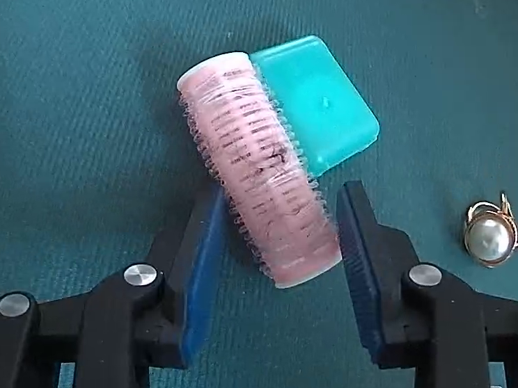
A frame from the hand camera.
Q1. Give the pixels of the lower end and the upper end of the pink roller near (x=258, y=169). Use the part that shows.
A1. (x=312, y=278) and (x=206, y=59)

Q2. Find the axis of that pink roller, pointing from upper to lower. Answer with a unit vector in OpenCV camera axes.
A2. [0.43, 0.90, -0.04]

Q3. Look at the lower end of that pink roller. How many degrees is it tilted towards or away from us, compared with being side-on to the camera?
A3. 6 degrees towards us

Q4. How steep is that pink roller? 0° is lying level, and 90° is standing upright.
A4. 4 degrees

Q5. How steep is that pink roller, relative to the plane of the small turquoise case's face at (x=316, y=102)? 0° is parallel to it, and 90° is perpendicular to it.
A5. 4 degrees

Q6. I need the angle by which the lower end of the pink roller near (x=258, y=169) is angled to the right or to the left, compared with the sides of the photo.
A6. 26 degrees to the right

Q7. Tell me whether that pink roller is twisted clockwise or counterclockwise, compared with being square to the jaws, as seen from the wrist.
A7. Counterclockwise

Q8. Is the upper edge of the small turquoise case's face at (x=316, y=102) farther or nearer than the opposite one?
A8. Farther

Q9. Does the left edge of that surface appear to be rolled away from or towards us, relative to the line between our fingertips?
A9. Towards us

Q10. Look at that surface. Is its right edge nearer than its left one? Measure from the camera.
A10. No

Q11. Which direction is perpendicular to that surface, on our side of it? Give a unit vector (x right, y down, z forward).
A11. [0.35, -0.28, -0.89]

